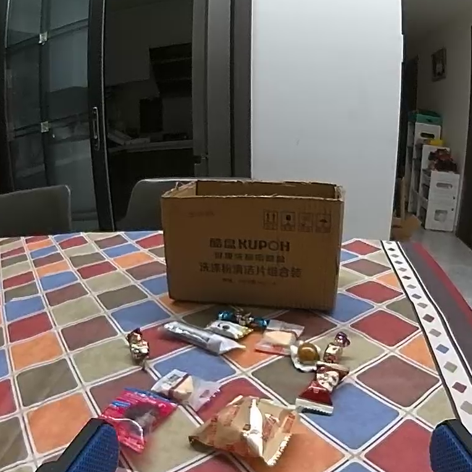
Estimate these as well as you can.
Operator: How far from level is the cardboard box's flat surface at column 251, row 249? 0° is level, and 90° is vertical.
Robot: 89°
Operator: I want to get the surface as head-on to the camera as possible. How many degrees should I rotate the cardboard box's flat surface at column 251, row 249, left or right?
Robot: turn it 12° right
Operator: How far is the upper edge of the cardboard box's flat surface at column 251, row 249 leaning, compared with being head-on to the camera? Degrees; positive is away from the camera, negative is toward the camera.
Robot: -19
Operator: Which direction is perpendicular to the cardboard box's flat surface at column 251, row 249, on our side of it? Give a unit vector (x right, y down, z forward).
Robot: [-0.23, 0.29, -0.93]
